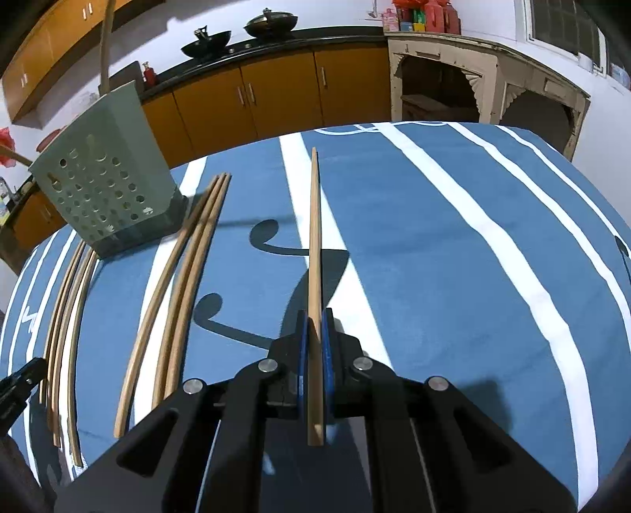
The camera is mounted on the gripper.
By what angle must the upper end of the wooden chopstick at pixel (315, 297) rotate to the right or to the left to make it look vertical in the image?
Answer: 0°
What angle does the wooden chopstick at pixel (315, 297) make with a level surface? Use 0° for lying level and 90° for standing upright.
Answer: 2°
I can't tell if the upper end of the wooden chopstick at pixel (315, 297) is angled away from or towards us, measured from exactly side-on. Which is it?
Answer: Away from us
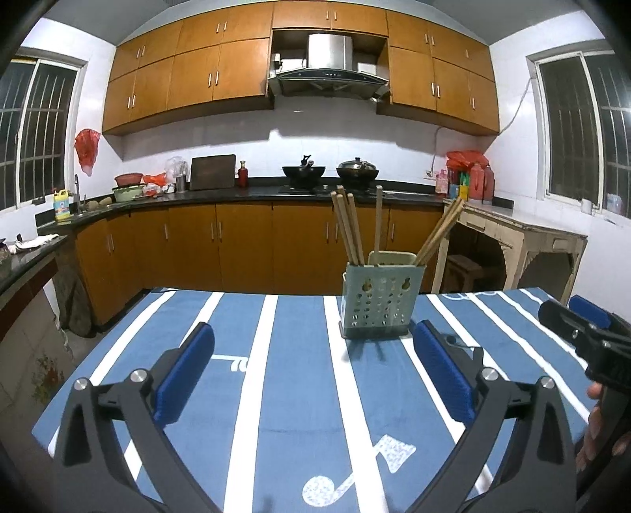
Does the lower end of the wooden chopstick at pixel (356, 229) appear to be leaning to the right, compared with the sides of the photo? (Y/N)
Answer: Y
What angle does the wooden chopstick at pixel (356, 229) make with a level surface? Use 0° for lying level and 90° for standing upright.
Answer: 64°
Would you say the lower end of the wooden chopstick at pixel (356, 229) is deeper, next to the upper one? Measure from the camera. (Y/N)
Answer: Y
